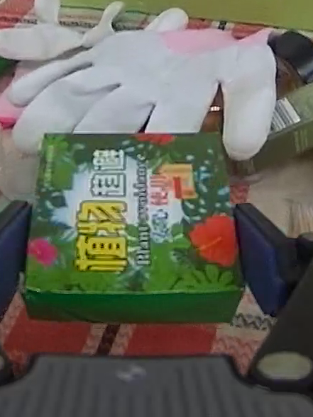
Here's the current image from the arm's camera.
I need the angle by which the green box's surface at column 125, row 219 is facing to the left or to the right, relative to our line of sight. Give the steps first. Normal (right, down, forward): x=0.05, y=-0.57, z=-0.82
Result: 1 deg to the right
